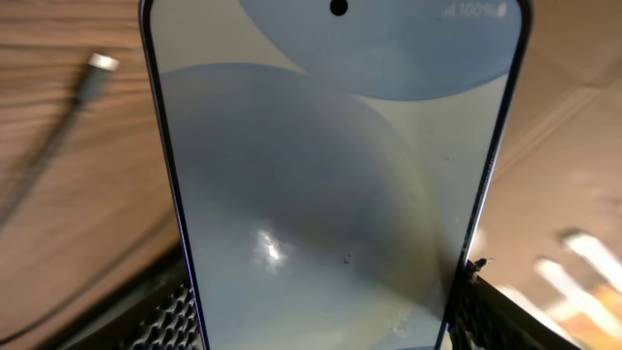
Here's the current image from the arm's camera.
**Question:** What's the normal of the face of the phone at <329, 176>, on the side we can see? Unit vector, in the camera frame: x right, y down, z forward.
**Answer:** x=-0.02, y=0.39, z=-0.92

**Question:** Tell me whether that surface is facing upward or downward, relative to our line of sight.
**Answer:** downward

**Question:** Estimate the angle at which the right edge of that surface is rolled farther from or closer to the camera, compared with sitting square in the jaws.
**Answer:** 1° closer to the camera

